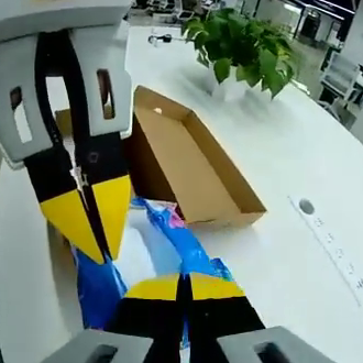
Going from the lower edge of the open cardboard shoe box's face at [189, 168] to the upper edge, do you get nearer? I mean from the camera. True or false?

false

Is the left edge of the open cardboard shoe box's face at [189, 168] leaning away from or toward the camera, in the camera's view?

toward the camera

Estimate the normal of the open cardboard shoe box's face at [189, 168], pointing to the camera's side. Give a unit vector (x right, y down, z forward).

x=0.59, y=-0.67, z=-0.45

